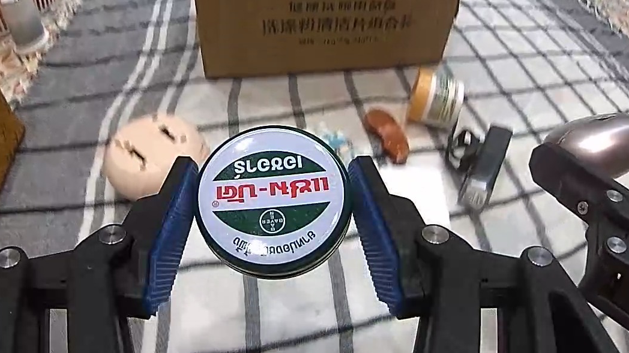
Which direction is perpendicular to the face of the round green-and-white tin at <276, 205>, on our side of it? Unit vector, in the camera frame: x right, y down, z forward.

(0.01, -0.35, -0.94)

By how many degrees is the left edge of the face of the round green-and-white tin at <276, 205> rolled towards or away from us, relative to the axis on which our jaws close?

6 deg away from us.

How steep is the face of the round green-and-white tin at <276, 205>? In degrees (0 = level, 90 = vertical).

15 deg.

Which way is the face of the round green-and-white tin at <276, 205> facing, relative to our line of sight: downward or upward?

Upward.

